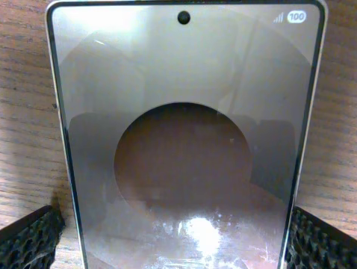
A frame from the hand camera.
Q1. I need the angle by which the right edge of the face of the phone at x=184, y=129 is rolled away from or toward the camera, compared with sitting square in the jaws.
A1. 1 degree away

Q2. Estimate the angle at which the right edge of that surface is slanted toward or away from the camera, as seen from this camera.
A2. 3 degrees away

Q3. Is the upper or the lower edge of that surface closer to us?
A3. upper

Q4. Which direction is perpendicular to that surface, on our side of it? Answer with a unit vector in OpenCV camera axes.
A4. x=0.03, y=0.30, z=-0.95

